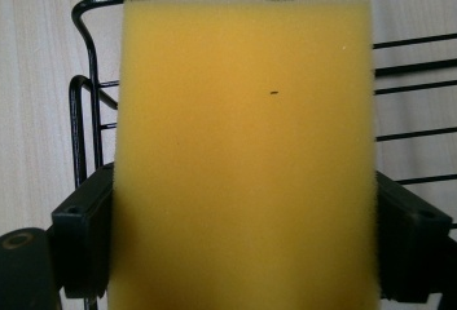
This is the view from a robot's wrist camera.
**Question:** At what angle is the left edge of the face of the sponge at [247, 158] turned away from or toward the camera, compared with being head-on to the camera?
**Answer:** 9° toward the camera

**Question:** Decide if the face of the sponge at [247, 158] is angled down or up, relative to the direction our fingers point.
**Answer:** up

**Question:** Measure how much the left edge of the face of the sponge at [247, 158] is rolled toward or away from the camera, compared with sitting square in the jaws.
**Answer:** 0°

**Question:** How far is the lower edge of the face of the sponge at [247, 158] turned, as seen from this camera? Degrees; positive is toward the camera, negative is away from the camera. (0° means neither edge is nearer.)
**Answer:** -1

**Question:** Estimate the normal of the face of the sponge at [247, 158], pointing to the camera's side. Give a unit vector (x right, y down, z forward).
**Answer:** [0.10, 0.00, -1.00]

